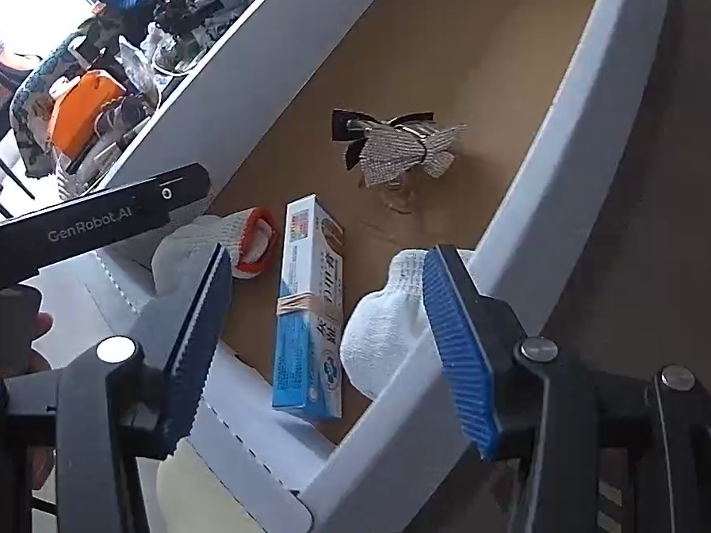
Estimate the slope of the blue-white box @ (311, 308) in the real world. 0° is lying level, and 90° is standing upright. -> 2°
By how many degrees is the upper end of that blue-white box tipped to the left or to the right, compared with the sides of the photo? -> to the right by 2°
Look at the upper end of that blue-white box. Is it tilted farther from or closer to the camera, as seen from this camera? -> farther from the camera
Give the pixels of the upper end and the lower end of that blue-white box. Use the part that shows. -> (315, 195) and (306, 420)
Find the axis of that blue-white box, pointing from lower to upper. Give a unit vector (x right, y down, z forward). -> x=-0.02, y=-0.87, z=0.49
